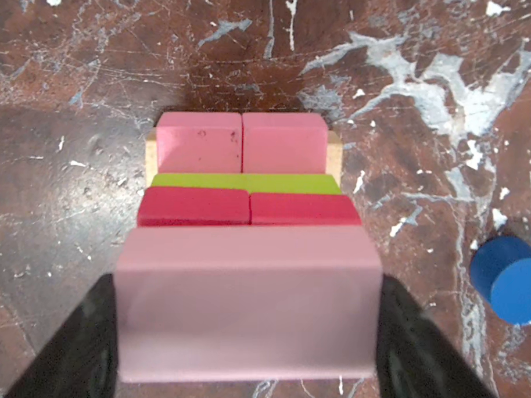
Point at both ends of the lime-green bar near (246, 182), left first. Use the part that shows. (152, 178) and (340, 185)
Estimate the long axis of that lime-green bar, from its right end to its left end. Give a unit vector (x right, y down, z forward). (-1.00, -0.03, -0.02)
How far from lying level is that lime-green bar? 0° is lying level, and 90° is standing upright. 5°.
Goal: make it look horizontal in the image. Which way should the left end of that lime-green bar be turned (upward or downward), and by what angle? Turn it 2° down.
